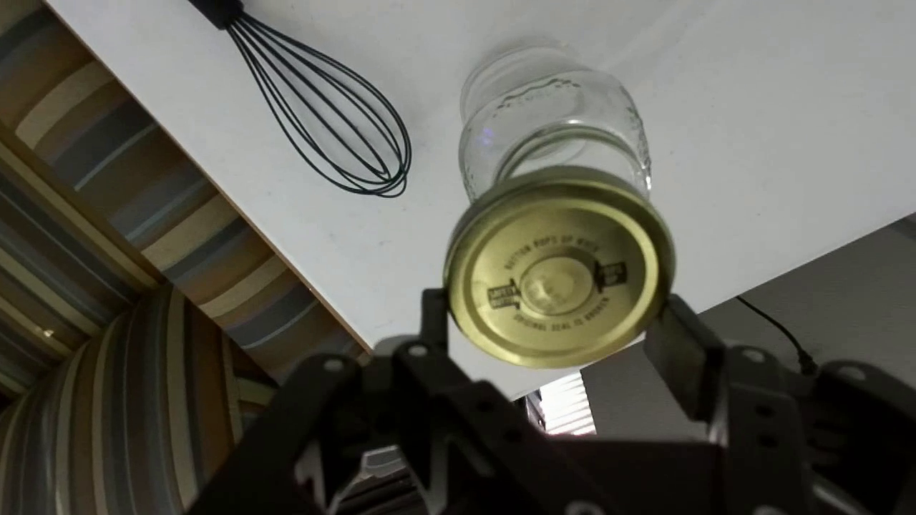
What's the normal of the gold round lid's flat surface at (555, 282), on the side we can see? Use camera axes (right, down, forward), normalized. x=-0.05, y=0.35, z=-0.94
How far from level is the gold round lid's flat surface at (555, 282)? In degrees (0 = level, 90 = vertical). 9 degrees
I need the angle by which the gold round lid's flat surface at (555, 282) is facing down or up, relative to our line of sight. 23 degrees down
